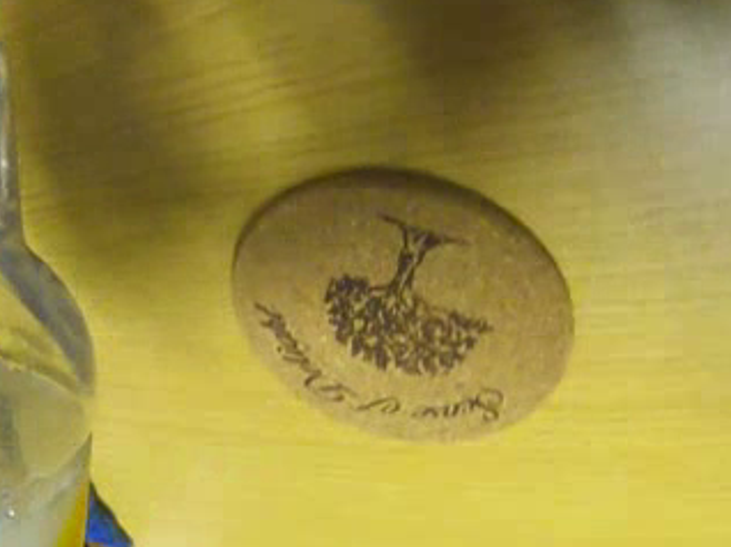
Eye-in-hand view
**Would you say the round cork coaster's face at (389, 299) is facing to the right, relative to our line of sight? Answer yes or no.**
no

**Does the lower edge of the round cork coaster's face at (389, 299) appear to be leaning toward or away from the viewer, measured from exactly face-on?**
away from the viewer

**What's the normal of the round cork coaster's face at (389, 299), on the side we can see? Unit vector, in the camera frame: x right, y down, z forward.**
x=-0.32, y=0.59, z=-0.74

